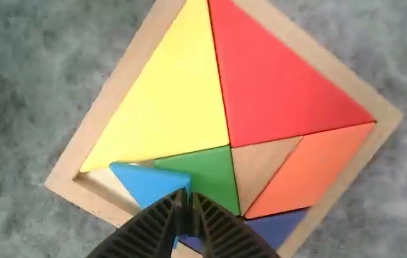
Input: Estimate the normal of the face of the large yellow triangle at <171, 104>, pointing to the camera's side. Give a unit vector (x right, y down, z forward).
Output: [0.06, 0.11, -0.99]
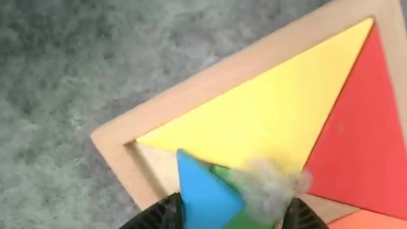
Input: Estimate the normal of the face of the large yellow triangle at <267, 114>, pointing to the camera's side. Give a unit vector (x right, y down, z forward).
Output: [0.12, 0.19, -0.97]
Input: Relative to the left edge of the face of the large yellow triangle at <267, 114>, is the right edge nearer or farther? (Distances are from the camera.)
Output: farther
